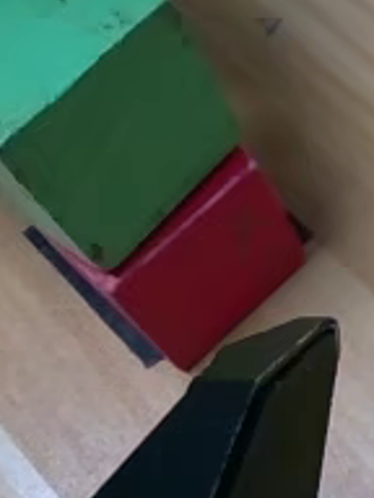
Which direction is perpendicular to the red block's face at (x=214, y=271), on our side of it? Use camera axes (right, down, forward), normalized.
[0.56, 0.56, -0.61]
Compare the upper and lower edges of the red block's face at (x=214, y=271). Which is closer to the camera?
Upper
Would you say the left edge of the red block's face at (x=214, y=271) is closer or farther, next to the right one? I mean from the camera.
Closer
